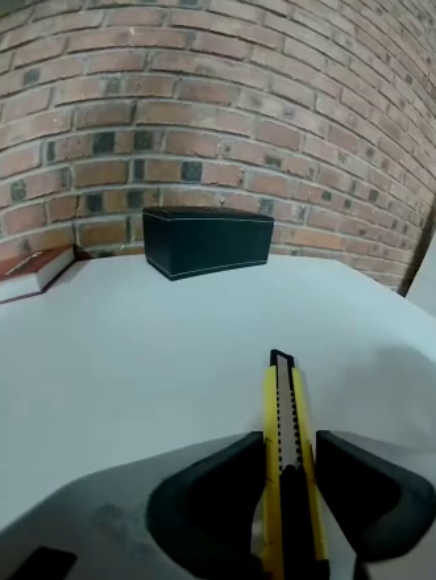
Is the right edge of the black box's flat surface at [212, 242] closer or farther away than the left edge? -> Farther away
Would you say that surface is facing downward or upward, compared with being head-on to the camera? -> Down
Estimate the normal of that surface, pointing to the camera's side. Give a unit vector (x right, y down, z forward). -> x=0.55, y=0.39, z=-0.74
